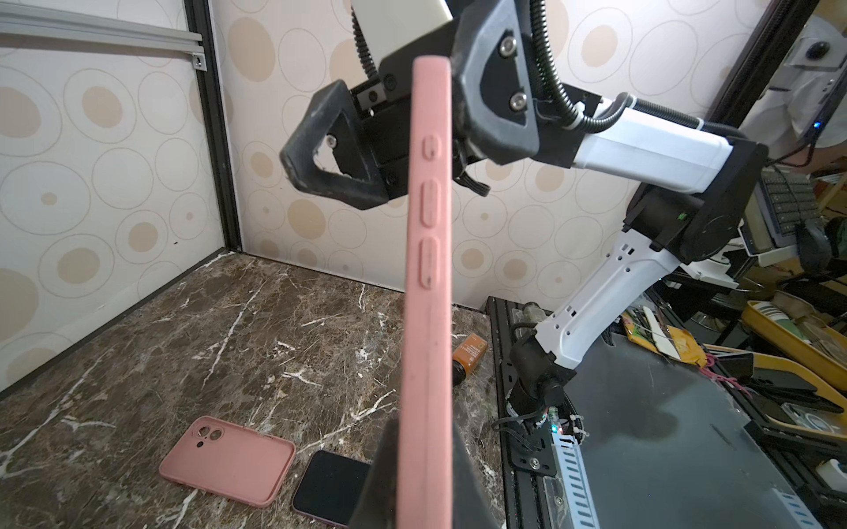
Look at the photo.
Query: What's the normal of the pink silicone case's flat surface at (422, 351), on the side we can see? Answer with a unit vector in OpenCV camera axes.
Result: [-0.02, -0.27, -0.96]
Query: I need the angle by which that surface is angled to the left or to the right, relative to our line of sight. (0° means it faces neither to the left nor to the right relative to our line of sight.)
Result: to the left by 1°
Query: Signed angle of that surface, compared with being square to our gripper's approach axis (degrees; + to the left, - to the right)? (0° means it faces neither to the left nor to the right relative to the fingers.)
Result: 3
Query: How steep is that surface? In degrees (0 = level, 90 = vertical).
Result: 44°
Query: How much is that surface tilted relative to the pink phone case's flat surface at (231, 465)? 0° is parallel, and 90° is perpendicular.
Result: 45°
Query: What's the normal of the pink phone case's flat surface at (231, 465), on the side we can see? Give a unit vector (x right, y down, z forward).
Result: [0.18, -0.84, -0.51]
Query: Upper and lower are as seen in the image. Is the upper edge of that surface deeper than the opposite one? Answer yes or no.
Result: yes
